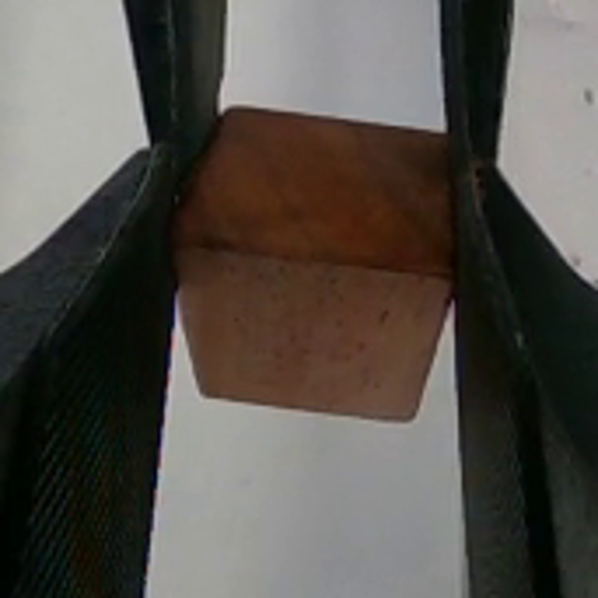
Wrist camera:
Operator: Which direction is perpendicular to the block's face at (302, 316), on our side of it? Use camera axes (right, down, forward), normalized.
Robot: (-0.12, 0.89, -0.44)
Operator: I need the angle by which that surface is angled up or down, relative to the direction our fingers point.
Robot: 1 degree down
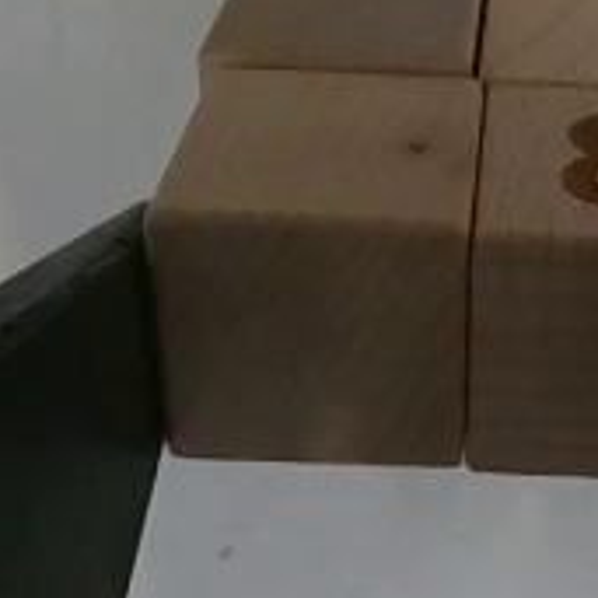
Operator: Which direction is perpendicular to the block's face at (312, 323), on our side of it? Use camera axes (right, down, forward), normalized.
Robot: (-0.17, 0.55, -0.82)
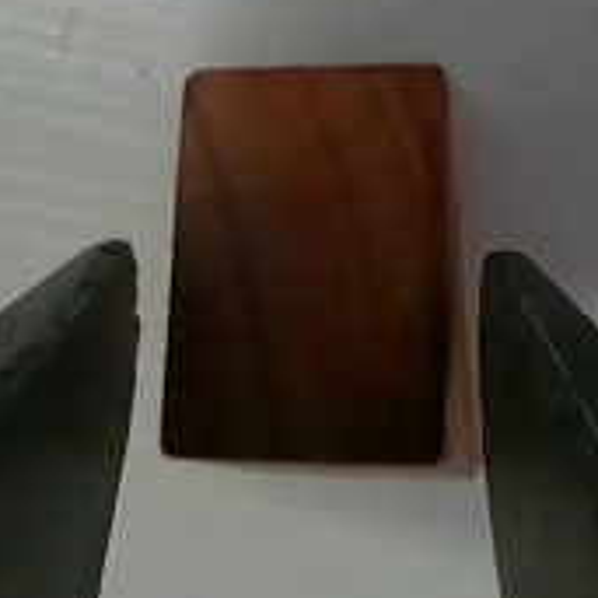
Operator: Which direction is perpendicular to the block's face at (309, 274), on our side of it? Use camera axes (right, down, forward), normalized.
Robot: (-0.15, -0.02, -0.99)
